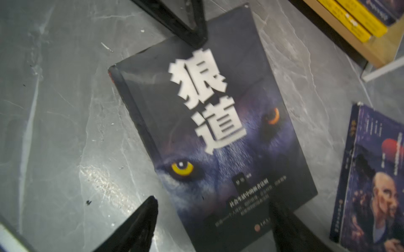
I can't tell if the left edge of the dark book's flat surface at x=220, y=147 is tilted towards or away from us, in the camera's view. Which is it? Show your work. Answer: Normal (right, down, forward): (0.13, 0.03, -0.99)
Result: towards
